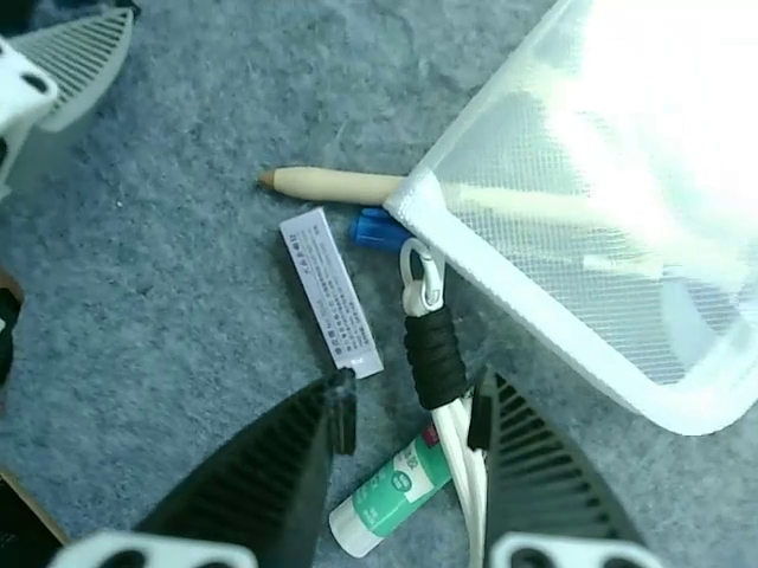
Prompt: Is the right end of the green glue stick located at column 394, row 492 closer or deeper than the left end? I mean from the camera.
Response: Closer.

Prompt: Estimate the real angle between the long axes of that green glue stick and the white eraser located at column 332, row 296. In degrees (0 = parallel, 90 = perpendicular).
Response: 67 degrees.

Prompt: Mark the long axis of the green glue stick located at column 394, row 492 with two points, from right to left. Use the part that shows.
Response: column 446, row 443 and column 338, row 544

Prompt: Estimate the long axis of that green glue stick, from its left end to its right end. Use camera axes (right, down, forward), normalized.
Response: [0.72, -0.69, -0.07]

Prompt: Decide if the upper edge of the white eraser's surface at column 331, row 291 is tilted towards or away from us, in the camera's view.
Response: Towards.

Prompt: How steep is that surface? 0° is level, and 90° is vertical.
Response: 1 degree.

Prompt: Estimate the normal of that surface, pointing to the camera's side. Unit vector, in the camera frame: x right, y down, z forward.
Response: [0.01, 0.17, -0.99]

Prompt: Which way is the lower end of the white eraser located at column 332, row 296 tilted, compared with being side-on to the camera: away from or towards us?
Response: Away.

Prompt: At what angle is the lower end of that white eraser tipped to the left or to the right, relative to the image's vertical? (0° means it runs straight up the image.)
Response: Right by 22 degrees.

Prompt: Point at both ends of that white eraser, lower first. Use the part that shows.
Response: column 366, row 377 and column 299, row 215

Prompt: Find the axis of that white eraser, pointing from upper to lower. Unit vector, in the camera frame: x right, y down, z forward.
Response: [0.36, 0.92, 0.16]

